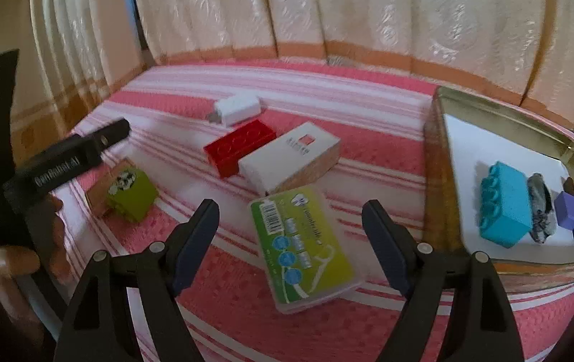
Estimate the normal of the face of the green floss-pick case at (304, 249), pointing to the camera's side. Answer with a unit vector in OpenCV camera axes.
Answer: [-0.09, -0.62, -0.78]
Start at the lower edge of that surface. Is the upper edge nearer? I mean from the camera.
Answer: Nope.
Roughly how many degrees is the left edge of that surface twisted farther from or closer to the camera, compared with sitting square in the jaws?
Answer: 5 degrees farther from the camera.
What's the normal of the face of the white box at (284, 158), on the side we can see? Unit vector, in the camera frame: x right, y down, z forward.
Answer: [-0.09, -0.61, -0.79]
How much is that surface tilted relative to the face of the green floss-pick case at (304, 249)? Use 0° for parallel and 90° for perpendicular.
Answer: 0 degrees.
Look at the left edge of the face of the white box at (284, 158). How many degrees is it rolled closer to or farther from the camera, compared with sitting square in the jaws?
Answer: 5 degrees farther from the camera.
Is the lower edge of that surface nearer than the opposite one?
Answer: Yep.
